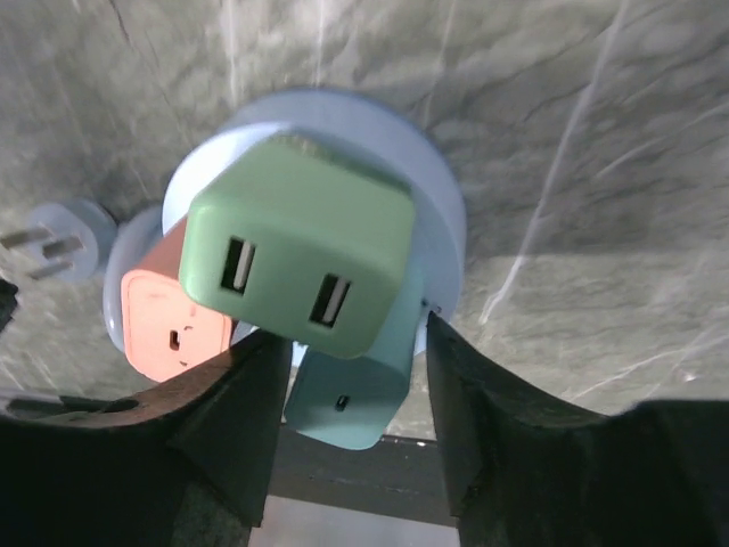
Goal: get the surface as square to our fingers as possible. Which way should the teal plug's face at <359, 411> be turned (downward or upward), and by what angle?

turn it 28 deg downward

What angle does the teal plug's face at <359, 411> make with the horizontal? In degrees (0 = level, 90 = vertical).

23 deg

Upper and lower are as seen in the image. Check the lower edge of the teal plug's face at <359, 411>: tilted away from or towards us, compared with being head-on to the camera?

away from us

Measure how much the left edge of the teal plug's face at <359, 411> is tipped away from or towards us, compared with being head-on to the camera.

7 deg away from us

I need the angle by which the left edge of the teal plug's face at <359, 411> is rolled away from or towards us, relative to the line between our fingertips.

3 deg away from us

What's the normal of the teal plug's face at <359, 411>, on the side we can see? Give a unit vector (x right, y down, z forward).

(-0.09, 0.39, -0.92)

